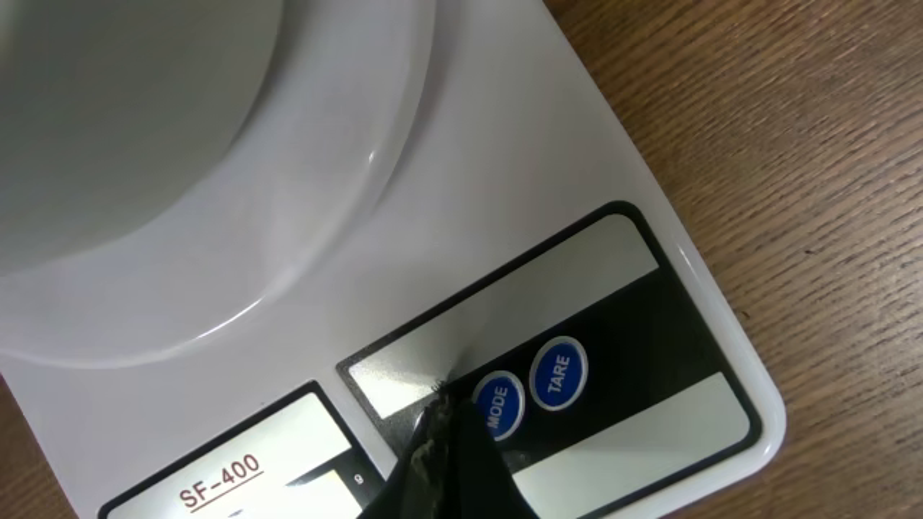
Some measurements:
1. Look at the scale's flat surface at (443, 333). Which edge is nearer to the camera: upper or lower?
upper
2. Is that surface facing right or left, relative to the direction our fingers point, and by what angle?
8 degrees left
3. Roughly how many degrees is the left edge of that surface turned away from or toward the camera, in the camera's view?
10 degrees away
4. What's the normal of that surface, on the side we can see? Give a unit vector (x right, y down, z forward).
[-0.13, 0.11, -0.99]
